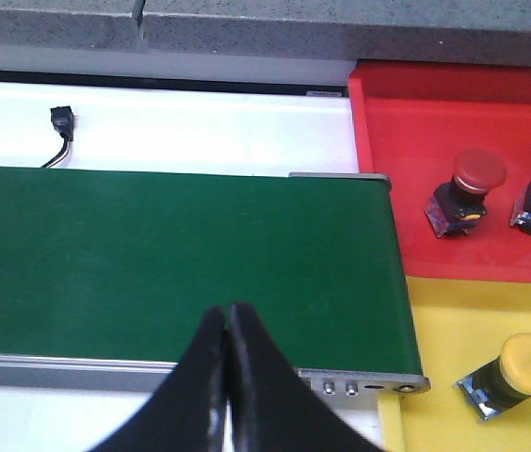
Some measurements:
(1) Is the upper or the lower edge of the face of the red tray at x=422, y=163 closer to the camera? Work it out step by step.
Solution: Normal (right, down, forward): x=0.06, y=-0.54, z=-0.84
Result: The lower edge.
